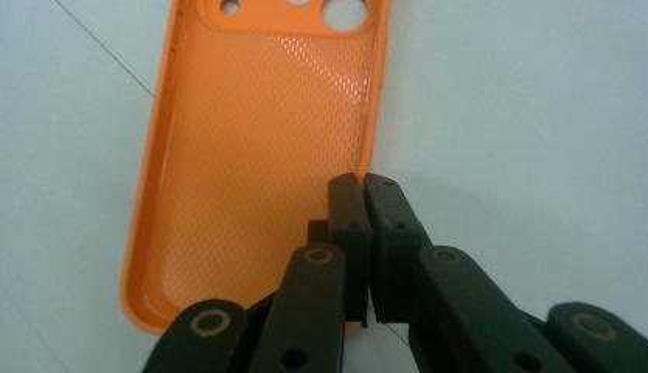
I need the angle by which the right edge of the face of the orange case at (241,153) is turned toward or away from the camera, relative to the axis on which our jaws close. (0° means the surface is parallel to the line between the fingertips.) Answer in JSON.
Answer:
{"direction": "toward", "degrees": 7}
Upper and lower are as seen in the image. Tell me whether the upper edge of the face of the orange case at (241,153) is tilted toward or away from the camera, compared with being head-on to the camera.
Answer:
Away.
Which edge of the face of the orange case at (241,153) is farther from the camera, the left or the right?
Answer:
The left edge.
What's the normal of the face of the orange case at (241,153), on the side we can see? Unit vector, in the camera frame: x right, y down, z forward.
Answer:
[-0.12, -0.12, -0.99]
